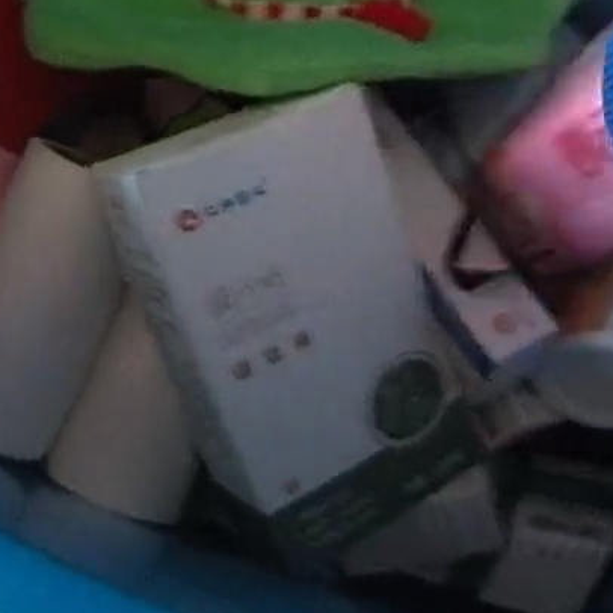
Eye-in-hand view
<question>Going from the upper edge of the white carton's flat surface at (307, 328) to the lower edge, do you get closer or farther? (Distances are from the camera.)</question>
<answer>Farther.</answer>
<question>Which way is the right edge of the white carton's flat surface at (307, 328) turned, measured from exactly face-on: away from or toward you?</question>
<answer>Away.</answer>
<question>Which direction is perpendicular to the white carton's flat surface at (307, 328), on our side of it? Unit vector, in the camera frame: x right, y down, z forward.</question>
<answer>(0.46, 0.20, -0.86)</answer>
